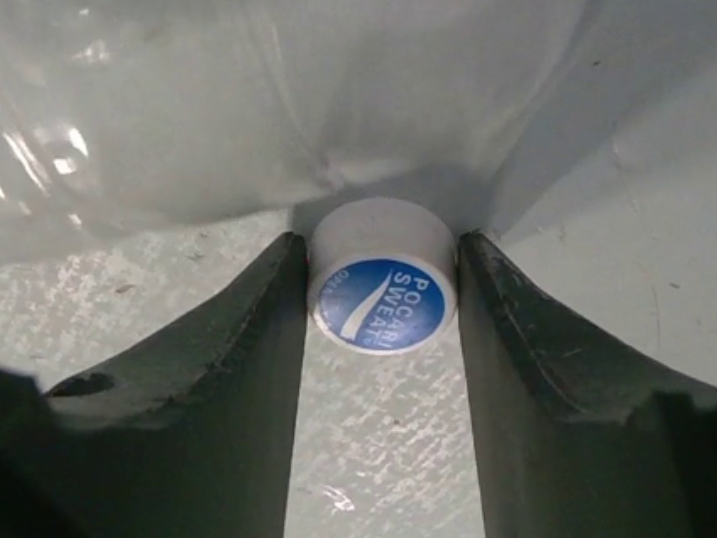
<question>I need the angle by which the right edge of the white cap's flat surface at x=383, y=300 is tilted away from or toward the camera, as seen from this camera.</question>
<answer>0 degrees</answer>
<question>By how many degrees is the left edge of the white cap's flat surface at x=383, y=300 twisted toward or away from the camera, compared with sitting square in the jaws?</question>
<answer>toward by 1 degree</answer>
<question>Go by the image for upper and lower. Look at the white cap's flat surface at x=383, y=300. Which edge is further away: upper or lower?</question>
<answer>lower</answer>
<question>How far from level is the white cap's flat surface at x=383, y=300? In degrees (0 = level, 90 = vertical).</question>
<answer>3 degrees</answer>
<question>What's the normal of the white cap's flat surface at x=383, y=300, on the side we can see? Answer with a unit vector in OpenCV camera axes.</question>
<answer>[-0.02, 0.63, -0.77]</answer>
